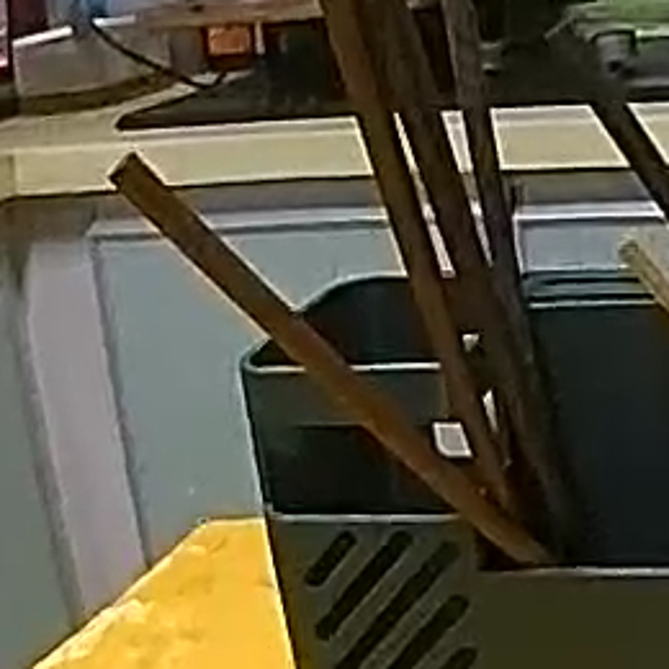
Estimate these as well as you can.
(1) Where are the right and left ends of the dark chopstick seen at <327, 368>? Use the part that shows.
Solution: <540, 569> and <120, 162>
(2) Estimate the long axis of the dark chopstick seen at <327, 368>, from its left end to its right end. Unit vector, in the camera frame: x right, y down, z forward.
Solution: (0.70, 0.67, 0.23)
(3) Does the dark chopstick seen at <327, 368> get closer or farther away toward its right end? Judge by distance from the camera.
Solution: farther away
